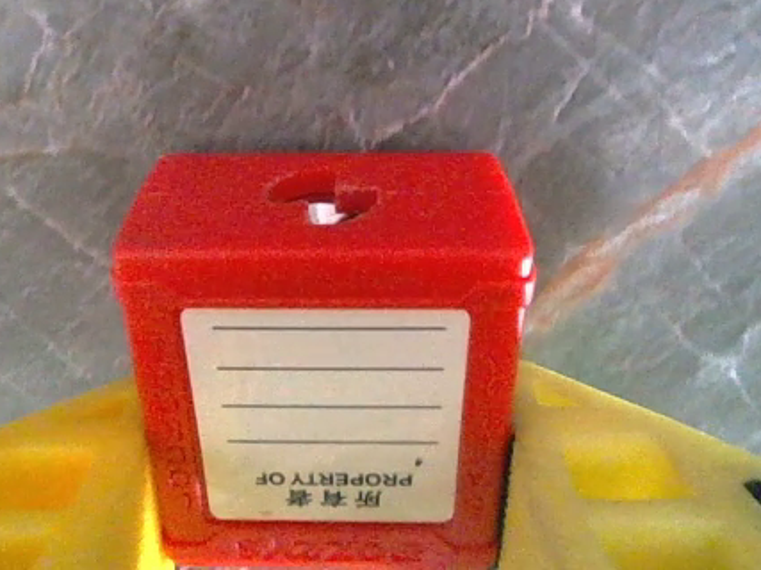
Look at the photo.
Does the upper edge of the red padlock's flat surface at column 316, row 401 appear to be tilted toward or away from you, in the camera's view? Toward me
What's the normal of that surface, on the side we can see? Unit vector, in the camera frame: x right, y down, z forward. x=0.02, y=0.54, z=-0.84
